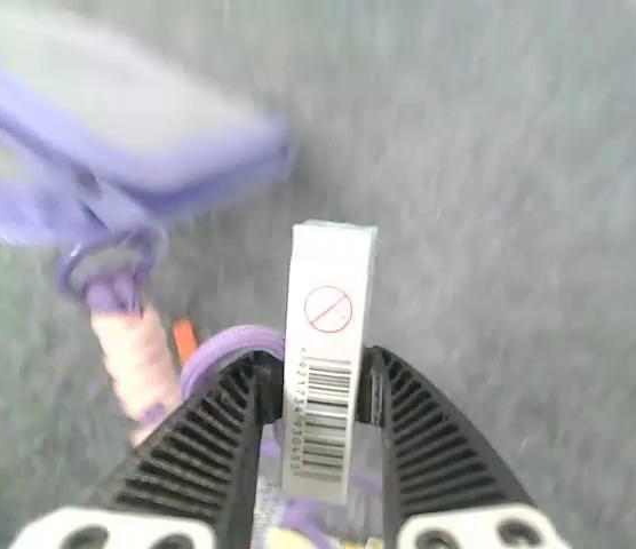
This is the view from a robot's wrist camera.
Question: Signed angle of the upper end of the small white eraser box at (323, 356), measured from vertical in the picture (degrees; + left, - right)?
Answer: -5

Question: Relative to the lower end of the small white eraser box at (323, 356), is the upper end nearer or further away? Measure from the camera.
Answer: nearer

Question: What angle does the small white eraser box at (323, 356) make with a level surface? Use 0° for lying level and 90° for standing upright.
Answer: 34°

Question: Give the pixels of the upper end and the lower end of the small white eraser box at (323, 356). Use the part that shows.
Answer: (333, 222) and (311, 503)

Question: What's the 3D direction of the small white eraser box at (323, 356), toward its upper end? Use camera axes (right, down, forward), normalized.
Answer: (0.07, -0.97, -0.25)

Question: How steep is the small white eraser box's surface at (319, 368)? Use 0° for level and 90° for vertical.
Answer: 35°

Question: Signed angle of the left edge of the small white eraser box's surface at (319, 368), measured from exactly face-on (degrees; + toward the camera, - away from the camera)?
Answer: -11

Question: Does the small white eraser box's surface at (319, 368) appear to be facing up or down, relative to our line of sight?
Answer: down

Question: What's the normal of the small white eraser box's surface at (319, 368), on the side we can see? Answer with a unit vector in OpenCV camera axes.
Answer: (-0.18, 0.23, -0.96)

